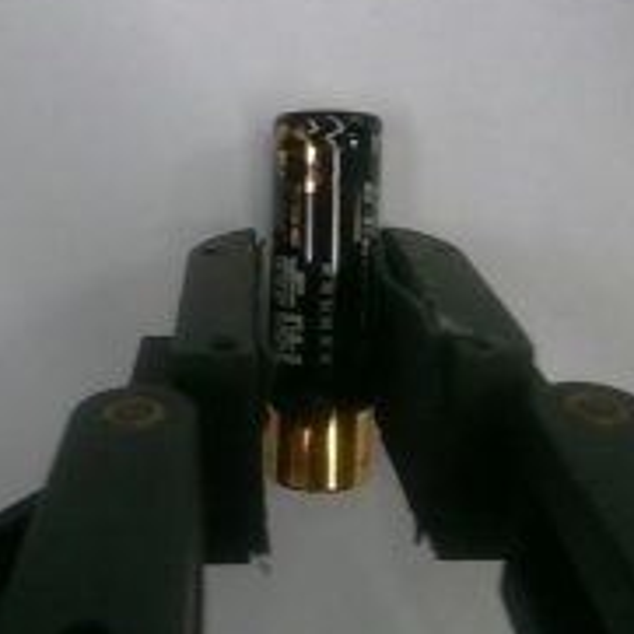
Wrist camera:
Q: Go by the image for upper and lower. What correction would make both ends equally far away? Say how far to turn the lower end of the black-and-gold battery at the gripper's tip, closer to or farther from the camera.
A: Turn it 8 degrees closer to the camera.
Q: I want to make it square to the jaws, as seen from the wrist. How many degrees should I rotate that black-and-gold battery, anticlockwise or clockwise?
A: Turn it 3 degrees clockwise.
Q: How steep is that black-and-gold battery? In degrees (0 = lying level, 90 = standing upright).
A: 1 degree.
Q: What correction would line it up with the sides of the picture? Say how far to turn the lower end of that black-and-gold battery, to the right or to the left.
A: Turn it 2 degrees left.
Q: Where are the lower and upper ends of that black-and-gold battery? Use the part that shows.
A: <328, 492> and <317, 113>
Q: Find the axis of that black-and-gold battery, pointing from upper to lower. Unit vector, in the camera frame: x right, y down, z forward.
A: (0.03, 0.99, 0.15)
